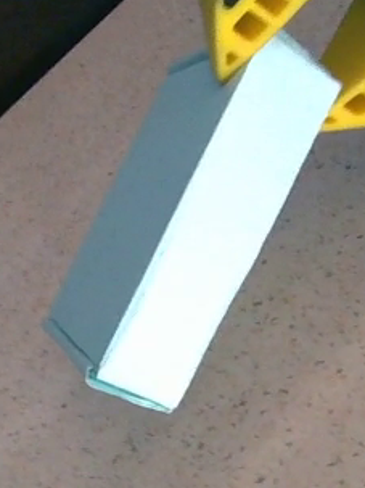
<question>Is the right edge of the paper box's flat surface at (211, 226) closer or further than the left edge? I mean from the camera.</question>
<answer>Further.</answer>
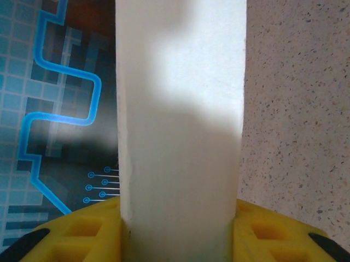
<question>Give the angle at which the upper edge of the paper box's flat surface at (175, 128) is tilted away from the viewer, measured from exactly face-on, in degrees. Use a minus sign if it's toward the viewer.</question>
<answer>-4</answer>
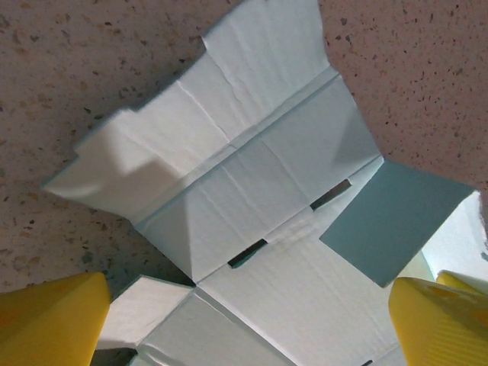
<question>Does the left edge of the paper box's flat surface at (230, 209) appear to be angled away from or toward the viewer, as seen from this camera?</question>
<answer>Toward.</answer>
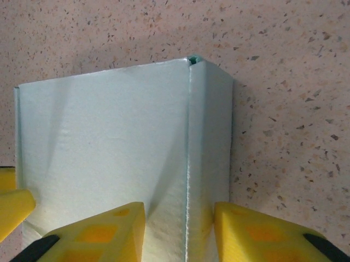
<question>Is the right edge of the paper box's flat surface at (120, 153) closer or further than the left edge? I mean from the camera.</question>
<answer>Closer.</answer>
